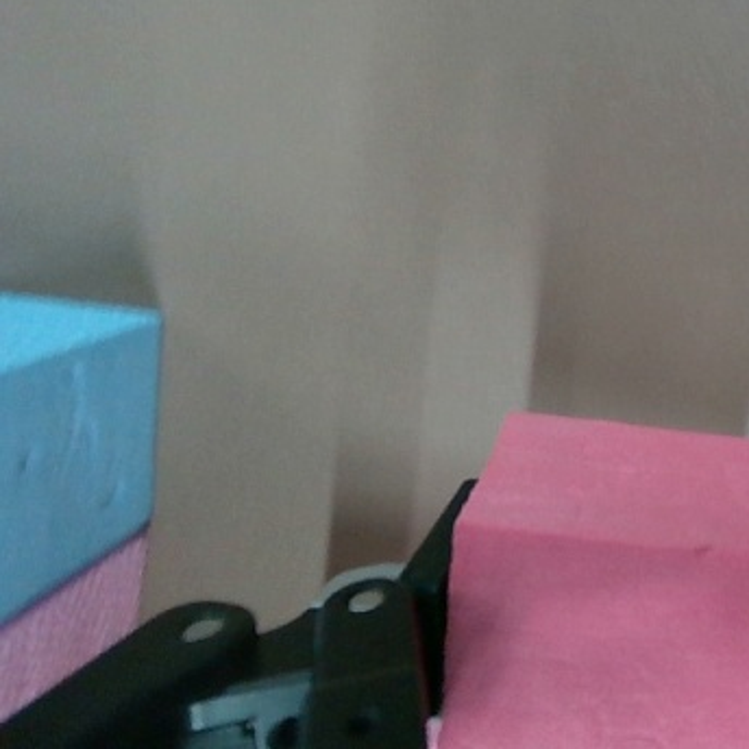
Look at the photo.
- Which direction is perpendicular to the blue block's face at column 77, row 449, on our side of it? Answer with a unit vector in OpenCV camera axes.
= x=0.90, y=0.18, z=-0.39
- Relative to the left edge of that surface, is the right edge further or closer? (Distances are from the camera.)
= further
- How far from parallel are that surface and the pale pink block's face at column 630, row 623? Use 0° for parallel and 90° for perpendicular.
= 80°
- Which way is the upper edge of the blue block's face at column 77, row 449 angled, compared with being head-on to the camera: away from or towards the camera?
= towards
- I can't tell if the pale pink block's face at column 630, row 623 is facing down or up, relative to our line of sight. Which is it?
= down
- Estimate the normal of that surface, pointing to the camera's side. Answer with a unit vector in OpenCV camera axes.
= x=-0.24, y=0.17, z=-0.95
